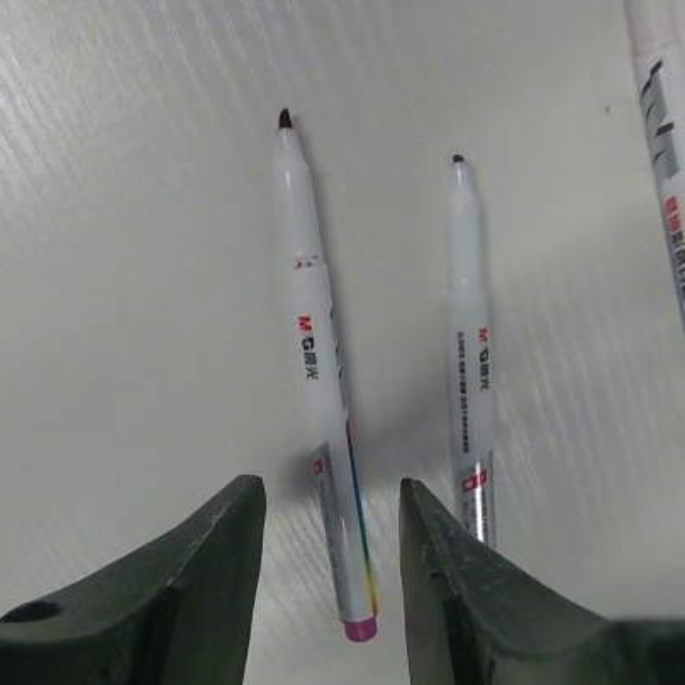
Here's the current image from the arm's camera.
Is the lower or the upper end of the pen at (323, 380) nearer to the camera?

Upper.

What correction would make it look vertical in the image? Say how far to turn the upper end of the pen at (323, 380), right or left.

Turn it right by 9 degrees.

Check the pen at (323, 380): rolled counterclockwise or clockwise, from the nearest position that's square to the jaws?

Counterclockwise.

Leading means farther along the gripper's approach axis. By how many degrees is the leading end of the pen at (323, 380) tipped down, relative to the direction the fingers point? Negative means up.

-58

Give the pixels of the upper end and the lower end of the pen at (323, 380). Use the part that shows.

(282, 109) and (362, 641)

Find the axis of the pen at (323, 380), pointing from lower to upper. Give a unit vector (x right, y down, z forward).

(-0.14, -0.97, -0.20)

